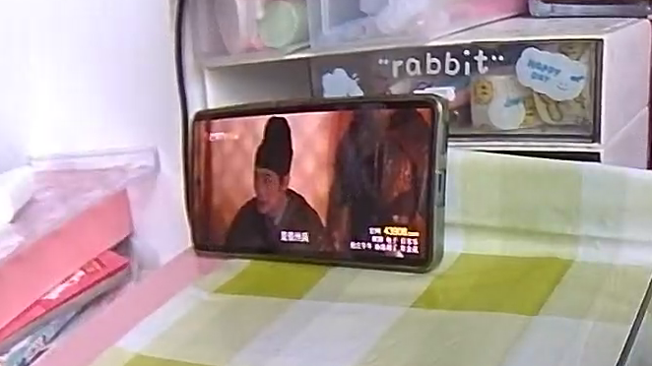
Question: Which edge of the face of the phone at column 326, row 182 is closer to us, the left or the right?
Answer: right

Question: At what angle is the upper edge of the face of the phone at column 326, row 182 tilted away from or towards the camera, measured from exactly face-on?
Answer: 4 degrees towards

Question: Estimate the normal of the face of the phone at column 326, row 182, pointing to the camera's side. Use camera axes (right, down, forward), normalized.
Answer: [-0.61, 0.05, -0.79]

